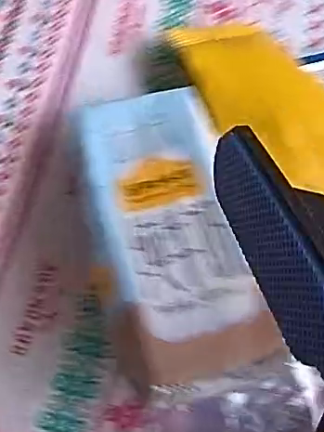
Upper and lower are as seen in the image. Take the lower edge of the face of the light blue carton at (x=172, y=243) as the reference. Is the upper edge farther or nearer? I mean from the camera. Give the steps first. Normal (right, down, forward): x=0.00, y=-0.58, z=-0.81
Result: Farther.
